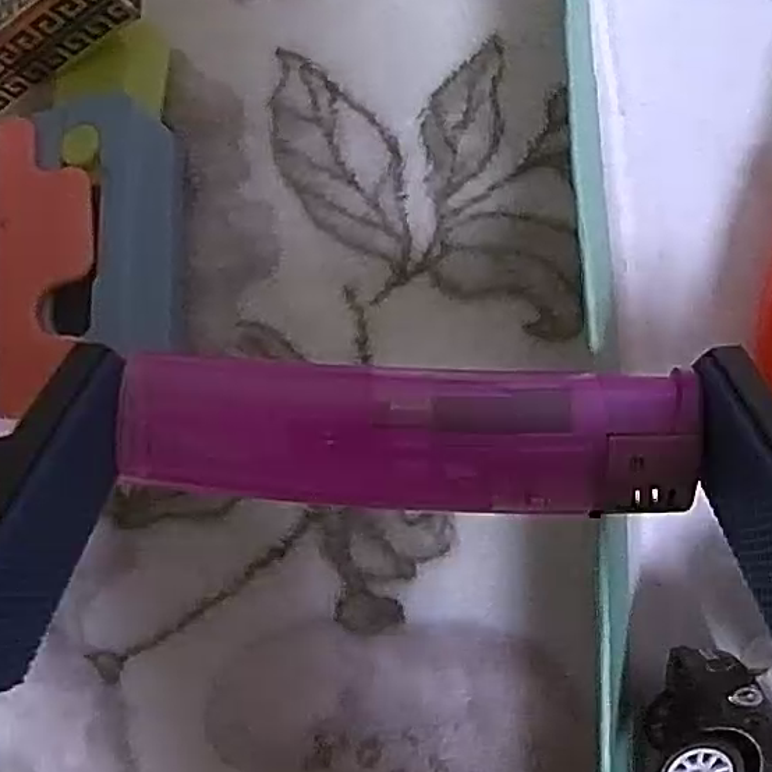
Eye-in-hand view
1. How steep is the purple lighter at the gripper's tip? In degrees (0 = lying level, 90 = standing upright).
5 degrees
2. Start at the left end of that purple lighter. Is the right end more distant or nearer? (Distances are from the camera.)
nearer
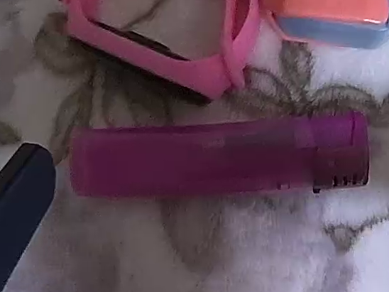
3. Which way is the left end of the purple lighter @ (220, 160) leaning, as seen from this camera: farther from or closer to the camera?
farther
